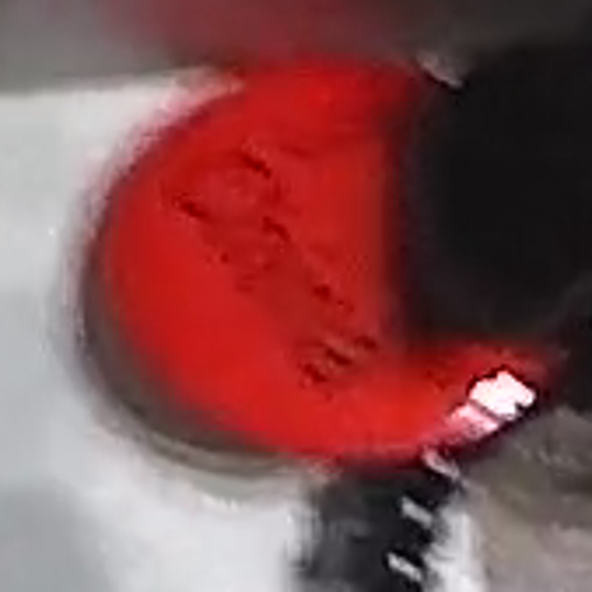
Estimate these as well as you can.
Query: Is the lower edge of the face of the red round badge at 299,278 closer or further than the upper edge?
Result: closer
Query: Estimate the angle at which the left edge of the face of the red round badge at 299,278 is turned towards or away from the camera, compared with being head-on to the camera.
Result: 4 degrees towards the camera
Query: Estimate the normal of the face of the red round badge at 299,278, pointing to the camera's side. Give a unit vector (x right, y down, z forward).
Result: x=0.06, y=-0.41, z=-0.91
